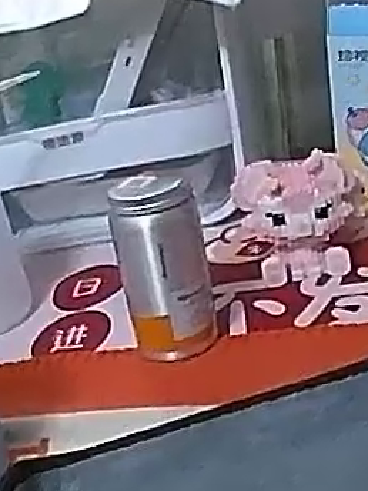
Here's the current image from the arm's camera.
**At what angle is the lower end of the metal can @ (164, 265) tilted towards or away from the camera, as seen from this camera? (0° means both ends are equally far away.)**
21° away

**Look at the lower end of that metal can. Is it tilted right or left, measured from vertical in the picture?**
Right

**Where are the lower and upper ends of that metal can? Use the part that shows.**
(181, 358) and (149, 171)

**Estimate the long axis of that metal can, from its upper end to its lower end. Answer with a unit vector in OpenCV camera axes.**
x=0.16, y=0.93, z=0.34

